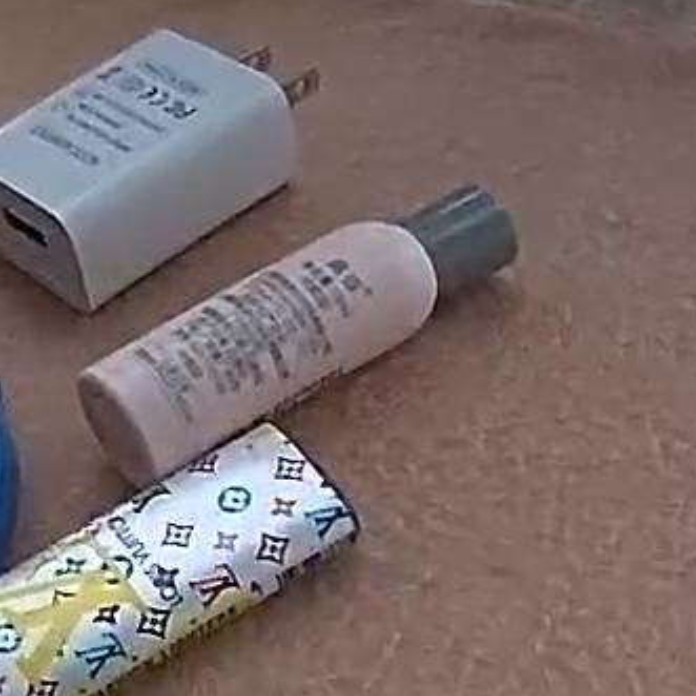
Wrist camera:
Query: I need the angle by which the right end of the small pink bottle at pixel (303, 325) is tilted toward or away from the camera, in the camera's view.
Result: away by 28 degrees
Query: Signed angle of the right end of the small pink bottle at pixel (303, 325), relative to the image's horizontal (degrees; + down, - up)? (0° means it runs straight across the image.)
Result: -29
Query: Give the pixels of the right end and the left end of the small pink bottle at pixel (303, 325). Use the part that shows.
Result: (510, 216) and (99, 442)
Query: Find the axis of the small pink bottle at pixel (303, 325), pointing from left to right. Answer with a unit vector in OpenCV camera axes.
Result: x=0.76, y=-0.44, z=0.48
